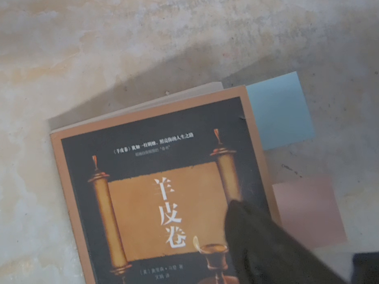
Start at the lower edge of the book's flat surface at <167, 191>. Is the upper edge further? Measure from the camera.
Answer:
no
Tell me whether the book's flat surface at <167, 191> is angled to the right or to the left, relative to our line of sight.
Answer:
to the right
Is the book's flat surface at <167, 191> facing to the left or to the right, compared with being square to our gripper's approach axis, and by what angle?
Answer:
to the left by 7 degrees
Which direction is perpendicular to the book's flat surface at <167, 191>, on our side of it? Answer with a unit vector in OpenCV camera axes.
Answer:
(0.23, 0.35, -0.91)
